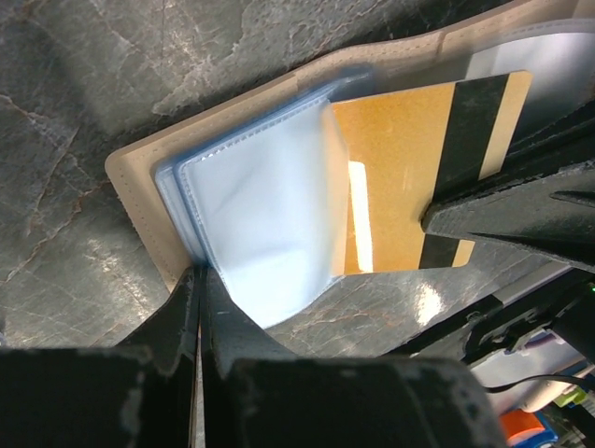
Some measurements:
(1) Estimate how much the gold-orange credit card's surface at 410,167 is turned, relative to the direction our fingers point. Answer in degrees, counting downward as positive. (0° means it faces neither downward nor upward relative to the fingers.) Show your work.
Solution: Normal (right, down, forward): [0.04, 0.66, -0.75]
Fingers: [-0.15, -0.77, 0.62]
Result: -8
